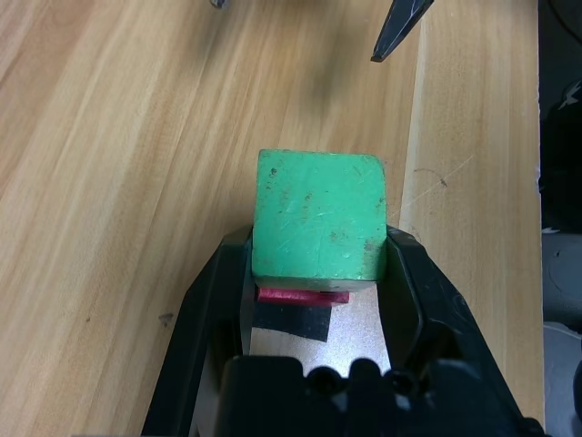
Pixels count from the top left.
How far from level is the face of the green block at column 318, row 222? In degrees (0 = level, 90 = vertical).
5 degrees.
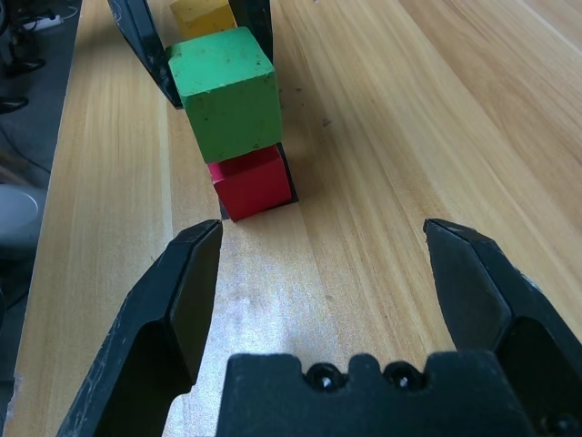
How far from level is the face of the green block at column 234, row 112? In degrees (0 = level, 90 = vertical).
85 degrees.
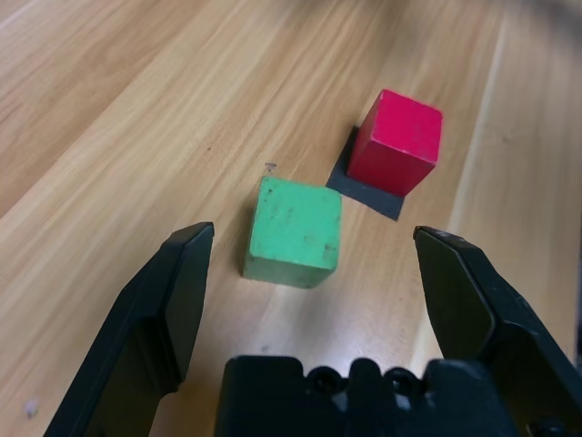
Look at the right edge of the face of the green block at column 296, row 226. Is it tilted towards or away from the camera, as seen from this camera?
Away.
